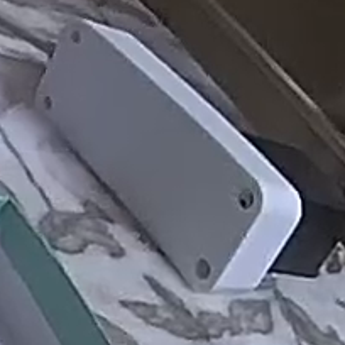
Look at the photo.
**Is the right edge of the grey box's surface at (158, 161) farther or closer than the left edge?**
Closer.

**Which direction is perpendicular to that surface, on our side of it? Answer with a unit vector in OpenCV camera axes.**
(-0.60, -0.09, -0.79)

